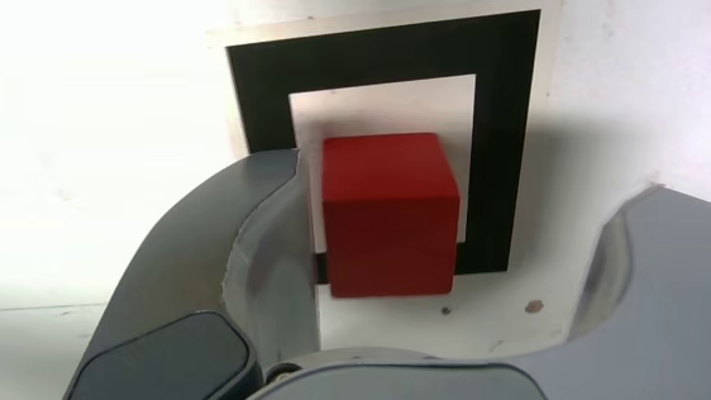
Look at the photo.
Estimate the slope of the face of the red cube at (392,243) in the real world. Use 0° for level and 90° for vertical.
4°
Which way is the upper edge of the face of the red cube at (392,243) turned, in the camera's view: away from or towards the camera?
towards
